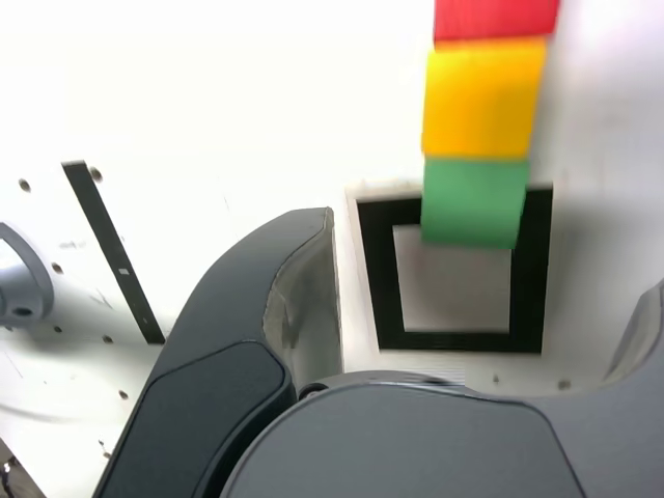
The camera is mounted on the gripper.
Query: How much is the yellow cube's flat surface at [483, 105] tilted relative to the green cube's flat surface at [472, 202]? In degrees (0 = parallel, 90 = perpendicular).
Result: 2 degrees.
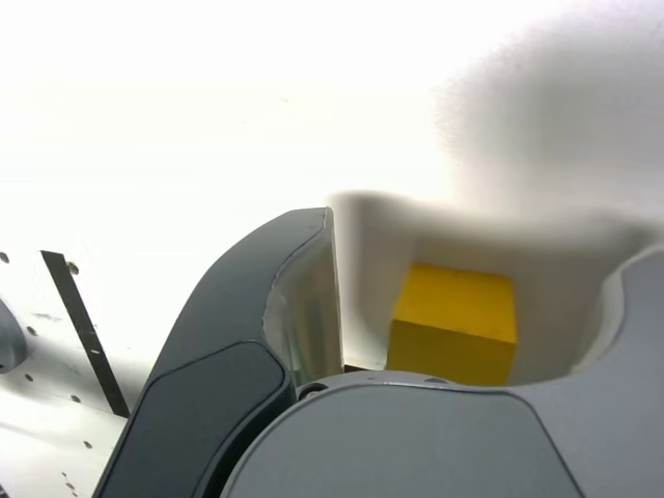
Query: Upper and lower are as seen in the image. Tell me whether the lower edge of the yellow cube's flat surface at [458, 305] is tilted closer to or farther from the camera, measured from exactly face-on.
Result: Closer to the camera.
